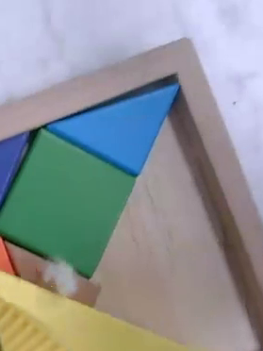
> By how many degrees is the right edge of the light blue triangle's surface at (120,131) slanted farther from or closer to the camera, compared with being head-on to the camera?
Farther by 23 deg.
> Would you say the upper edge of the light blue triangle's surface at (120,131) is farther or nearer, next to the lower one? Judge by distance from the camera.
Farther.
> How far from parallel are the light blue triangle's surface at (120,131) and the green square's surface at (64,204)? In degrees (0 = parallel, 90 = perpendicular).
4 deg.
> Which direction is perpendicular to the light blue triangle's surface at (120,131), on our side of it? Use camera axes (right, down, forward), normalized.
x=0.40, y=-0.21, z=-0.89
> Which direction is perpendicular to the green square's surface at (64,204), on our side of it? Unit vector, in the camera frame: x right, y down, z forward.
x=0.39, y=-0.15, z=-0.91
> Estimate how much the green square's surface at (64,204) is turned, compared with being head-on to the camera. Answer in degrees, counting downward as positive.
-5
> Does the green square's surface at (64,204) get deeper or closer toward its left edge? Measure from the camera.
Closer.
